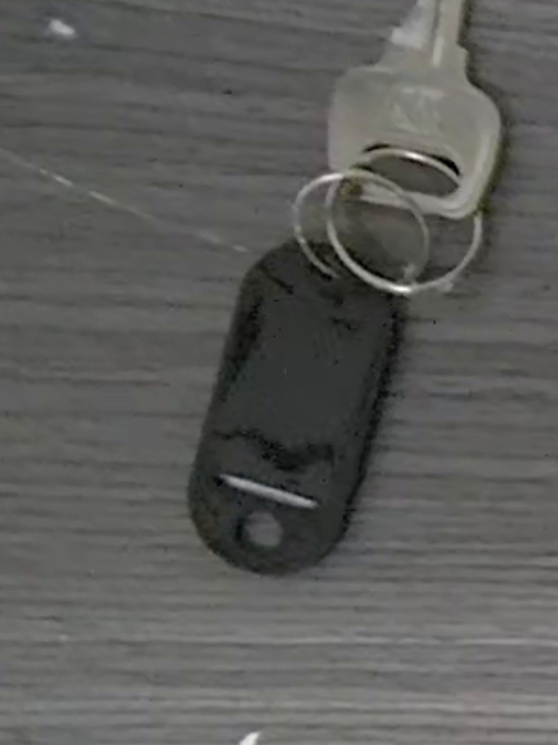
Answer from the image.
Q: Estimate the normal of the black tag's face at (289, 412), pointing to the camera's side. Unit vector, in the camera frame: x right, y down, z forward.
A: x=-0.39, y=-0.16, z=-0.91
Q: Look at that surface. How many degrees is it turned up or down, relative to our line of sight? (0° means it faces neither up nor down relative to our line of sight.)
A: 8 deg up
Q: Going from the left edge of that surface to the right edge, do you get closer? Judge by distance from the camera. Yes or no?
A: yes
